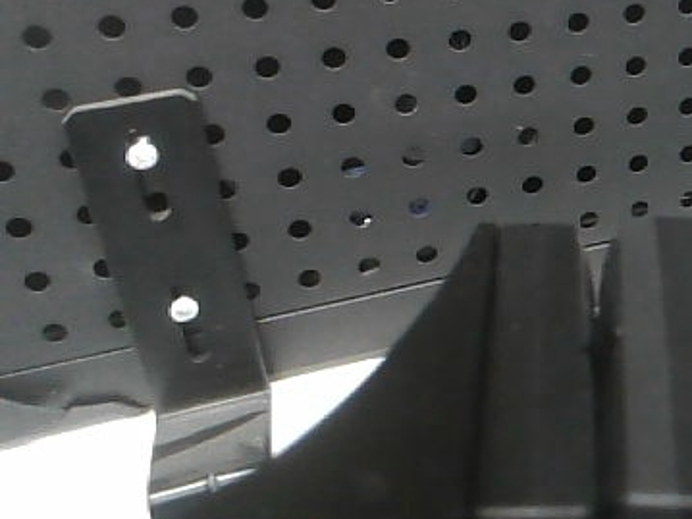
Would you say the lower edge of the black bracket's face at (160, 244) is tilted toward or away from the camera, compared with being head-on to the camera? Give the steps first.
Normal (right, down, forward): (0.02, 0.54, -0.84)
Result: away
